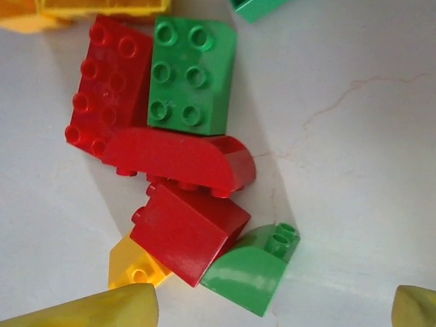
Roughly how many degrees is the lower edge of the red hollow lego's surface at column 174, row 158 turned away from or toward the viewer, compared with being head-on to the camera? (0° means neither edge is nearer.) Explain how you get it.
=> Normal (right, down, forward): (-0.40, 0.12, -0.91)
Result: away by 7°
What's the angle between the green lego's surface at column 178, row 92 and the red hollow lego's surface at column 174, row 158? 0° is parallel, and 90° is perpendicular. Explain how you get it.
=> Normal (right, down, forward): (-0.40, 0.13, -0.91)
Other normal: (-0.40, 0.12, -0.91)
Result: 1°
